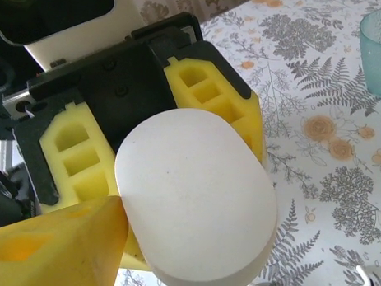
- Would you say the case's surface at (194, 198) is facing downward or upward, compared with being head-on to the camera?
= Up
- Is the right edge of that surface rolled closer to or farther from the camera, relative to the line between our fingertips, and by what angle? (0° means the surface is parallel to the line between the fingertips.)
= 0°
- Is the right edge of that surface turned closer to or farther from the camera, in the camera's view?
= Closer
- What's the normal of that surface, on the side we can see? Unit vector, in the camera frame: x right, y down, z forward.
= x=-0.15, y=-0.58, z=-0.80
